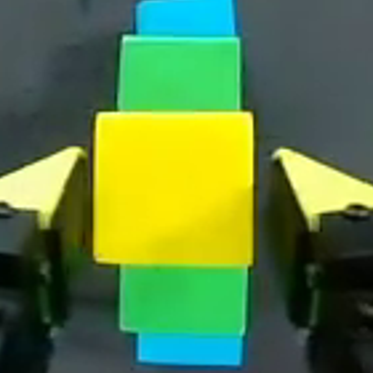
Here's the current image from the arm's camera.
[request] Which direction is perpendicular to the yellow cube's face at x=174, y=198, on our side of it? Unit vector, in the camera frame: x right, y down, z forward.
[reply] x=0.01, y=0.34, z=-0.94
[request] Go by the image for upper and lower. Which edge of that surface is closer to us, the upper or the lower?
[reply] Upper.
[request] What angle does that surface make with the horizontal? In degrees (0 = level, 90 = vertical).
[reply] 20°.
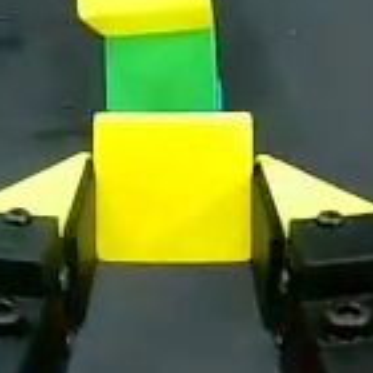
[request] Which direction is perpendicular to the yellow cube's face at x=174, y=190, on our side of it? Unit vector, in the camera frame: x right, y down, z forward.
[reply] x=0.00, y=0.11, z=-0.99
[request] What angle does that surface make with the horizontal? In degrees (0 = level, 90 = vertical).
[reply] 4°.
